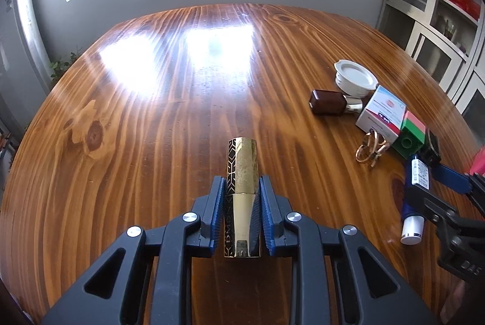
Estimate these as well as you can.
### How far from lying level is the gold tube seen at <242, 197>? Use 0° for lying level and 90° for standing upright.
2 deg.

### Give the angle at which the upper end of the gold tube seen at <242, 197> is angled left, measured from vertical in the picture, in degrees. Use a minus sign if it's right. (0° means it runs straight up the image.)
-1

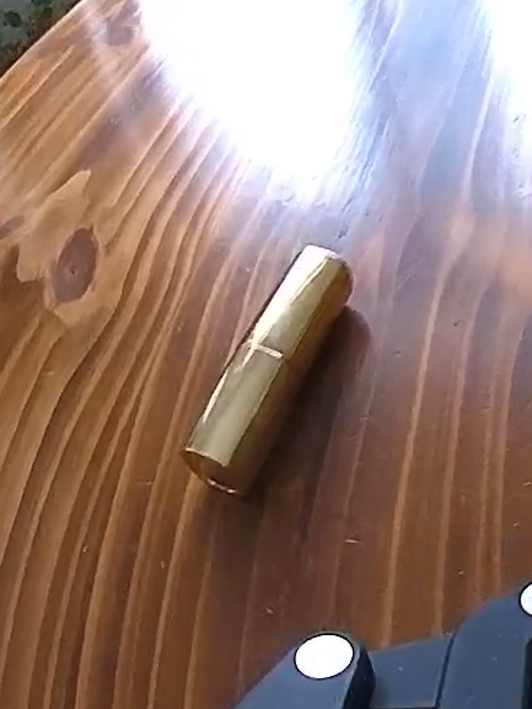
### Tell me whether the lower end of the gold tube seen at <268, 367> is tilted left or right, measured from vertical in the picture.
Left.

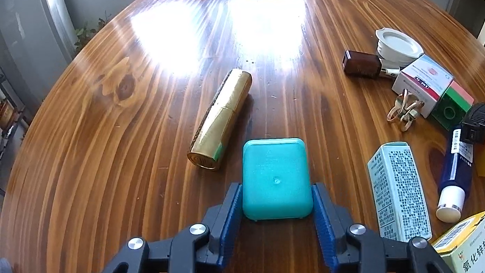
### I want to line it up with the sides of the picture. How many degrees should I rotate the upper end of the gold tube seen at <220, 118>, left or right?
Turn it 24 deg left.

